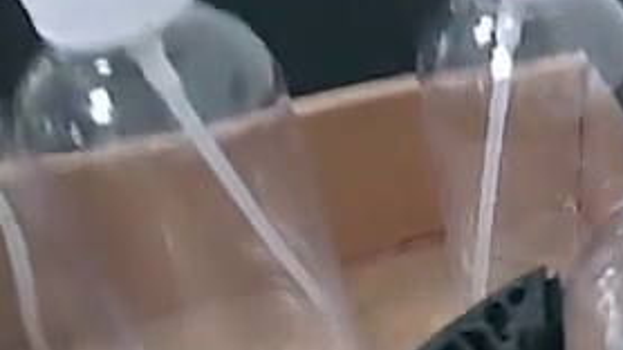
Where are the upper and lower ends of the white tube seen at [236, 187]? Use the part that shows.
[135, 45] and [331, 320]

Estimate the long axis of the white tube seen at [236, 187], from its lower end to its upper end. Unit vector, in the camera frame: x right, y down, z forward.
(-0.32, -0.57, -0.75)

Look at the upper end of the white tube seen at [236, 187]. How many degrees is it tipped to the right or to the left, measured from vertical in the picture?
35 degrees left

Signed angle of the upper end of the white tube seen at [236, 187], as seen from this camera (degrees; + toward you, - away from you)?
49

